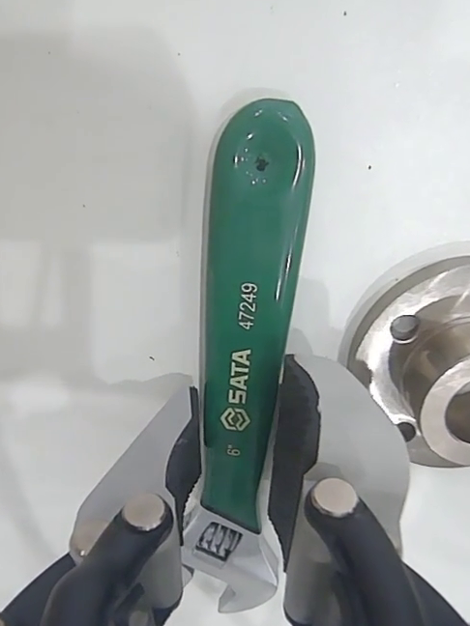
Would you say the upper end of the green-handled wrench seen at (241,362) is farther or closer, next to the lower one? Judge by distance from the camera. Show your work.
Ends: upper (263,98); lower (218,611)
Axis, lower to upper (right, down, forward): x=0.08, y=-0.95, z=-0.29
Result: closer

